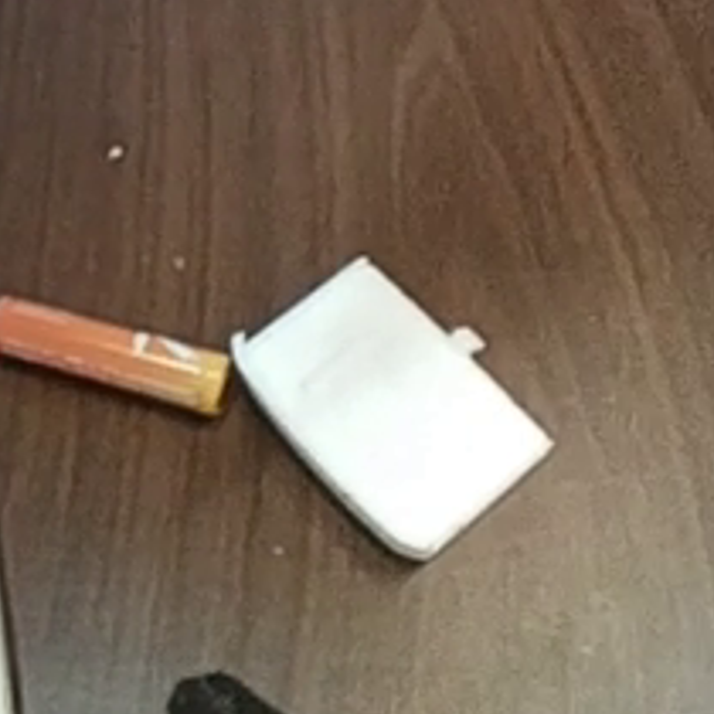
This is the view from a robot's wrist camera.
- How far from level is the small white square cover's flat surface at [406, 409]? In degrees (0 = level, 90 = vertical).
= 3 degrees
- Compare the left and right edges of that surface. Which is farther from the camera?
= right
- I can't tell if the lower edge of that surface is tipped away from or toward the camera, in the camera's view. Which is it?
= toward
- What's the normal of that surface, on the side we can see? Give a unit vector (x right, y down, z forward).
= (0.14, -0.56, -0.82)
